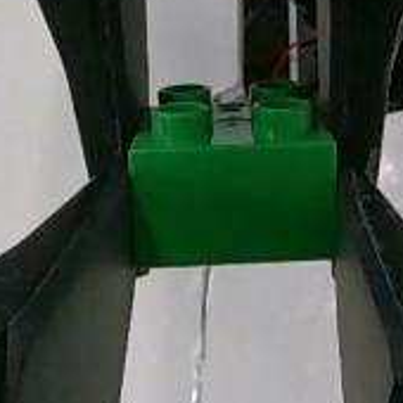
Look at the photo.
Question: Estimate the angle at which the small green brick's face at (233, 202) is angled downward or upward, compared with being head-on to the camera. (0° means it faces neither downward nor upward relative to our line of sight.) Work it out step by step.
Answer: Normal (right, down, forward): [0.01, 0.35, -0.94]
Result: down by 20°

